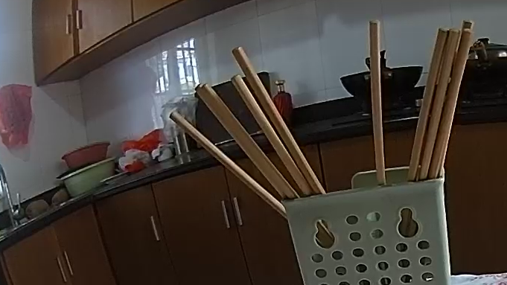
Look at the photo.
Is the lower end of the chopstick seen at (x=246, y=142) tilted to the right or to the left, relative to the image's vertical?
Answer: right
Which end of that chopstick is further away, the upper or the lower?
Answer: lower
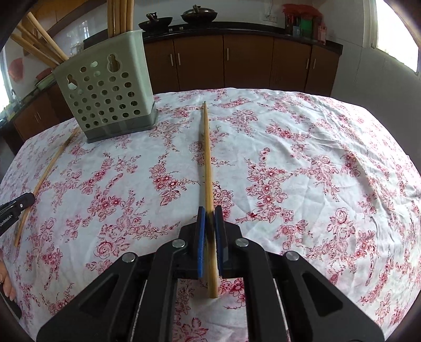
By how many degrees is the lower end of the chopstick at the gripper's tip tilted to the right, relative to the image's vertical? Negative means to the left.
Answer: 2
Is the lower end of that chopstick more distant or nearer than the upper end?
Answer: nearer
